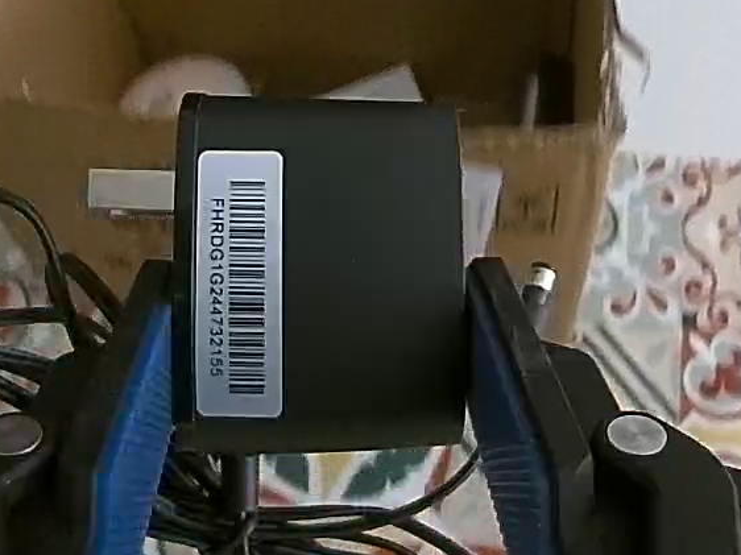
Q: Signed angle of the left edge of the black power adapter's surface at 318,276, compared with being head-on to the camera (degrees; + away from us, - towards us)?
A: -2
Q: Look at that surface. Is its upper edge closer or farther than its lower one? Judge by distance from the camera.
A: Farther.
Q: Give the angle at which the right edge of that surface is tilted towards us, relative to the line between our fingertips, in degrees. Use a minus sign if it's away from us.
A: -2
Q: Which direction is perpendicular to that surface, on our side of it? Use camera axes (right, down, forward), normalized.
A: [0.09, -0.16, -0.98]
